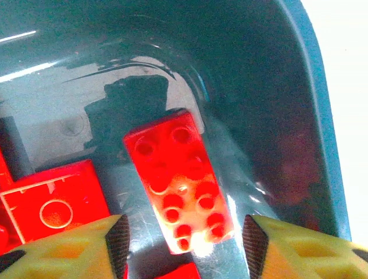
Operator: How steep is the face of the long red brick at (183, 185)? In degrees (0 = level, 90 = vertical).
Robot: 4°.
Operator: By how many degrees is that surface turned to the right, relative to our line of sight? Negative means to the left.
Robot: 8
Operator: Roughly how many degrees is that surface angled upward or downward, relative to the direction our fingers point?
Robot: 18° upward.
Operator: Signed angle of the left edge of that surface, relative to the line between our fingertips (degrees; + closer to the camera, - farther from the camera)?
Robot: 8
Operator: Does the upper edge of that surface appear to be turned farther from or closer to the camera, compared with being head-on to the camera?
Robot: Closer to the camera.
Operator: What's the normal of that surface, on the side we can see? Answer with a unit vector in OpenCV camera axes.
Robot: [0.13, 0.13, -0.98]
